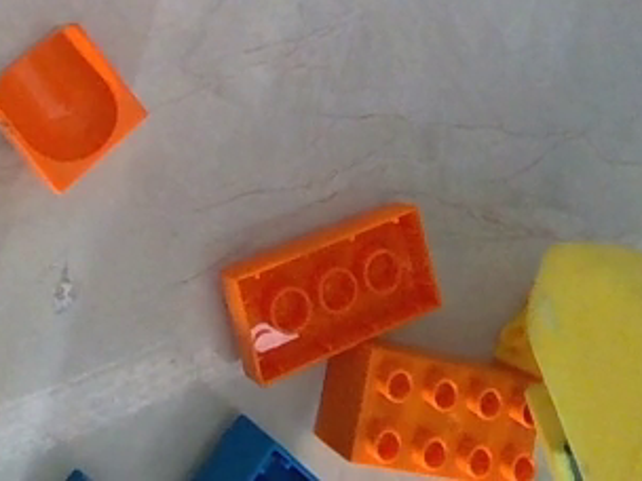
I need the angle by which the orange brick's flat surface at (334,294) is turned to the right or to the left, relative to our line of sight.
to the right by 32 degrees

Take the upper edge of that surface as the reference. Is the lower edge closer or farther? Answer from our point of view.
farther

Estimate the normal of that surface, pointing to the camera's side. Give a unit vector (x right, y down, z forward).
(0.51, 0.09, -0.85)

